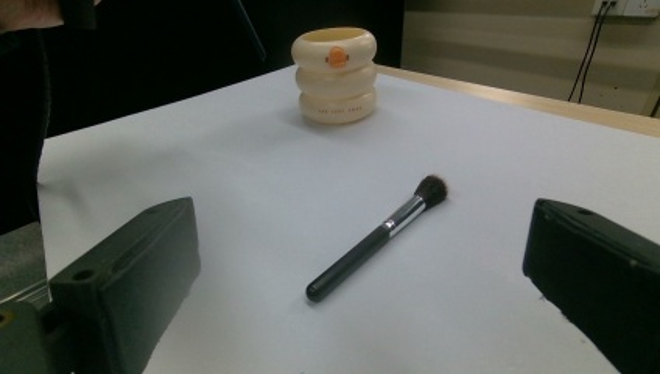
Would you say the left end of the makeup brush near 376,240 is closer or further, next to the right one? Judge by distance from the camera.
Closer

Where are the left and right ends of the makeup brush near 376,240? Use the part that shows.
308,297 and 443,182

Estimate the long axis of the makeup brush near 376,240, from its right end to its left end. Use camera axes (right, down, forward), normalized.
(-0.71, 0.46, -0.53)

